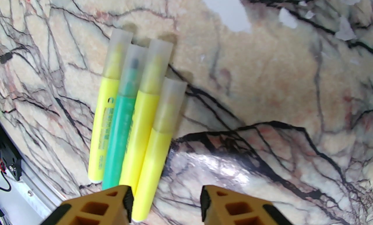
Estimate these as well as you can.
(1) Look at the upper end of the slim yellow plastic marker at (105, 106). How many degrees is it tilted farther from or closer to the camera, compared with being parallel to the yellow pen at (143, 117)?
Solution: closer by 3°
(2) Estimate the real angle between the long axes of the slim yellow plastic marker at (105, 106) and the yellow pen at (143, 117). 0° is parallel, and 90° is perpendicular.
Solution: 3°
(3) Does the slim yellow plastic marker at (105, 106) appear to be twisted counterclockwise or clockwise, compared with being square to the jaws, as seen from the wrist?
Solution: CW
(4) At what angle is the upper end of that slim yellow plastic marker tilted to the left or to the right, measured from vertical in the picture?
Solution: right by 11°
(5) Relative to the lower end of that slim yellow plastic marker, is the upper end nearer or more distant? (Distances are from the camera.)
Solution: nearer
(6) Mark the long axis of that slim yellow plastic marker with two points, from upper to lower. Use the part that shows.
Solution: (123, 30) and (94, 182)
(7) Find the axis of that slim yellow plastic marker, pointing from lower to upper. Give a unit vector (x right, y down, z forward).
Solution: [0.29, -0.91, -0.28]
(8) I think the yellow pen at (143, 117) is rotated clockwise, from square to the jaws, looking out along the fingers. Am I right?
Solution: yes
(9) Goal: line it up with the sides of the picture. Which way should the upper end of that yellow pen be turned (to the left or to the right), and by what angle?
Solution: turn it left by 13°
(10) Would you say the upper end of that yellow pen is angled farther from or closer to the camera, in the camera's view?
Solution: closer
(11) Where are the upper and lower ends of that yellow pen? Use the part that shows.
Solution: (162, 40) and (126, 192)
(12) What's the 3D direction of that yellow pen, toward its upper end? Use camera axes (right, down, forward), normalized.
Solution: [0.27, -0.93, -0.24]
